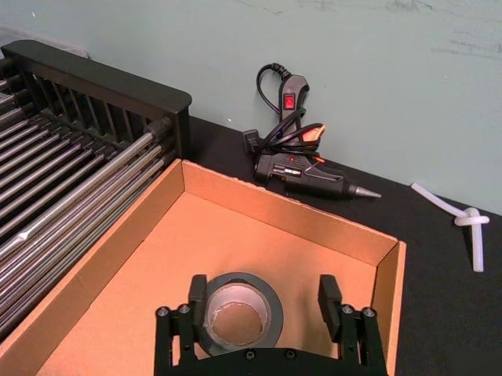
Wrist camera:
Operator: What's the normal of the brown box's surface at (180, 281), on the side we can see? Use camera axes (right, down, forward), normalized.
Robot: (0.07, -0.70, -0.71)
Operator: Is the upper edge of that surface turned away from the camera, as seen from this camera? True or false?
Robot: true
